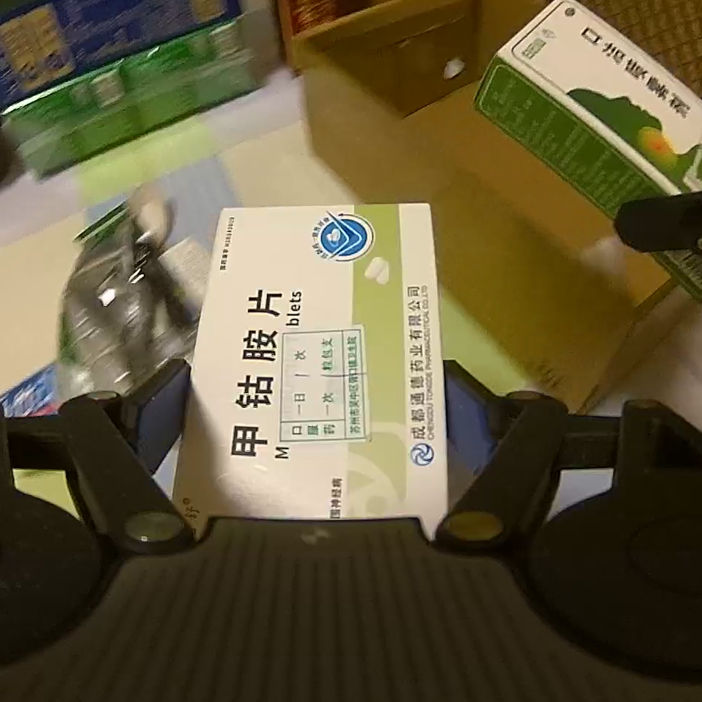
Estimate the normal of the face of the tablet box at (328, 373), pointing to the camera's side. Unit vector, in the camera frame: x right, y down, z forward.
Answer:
x=-0.03, y=-0.41, z=-0.91
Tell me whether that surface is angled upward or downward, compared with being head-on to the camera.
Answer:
Up.
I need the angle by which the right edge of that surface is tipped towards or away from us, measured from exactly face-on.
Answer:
4 deg towards.
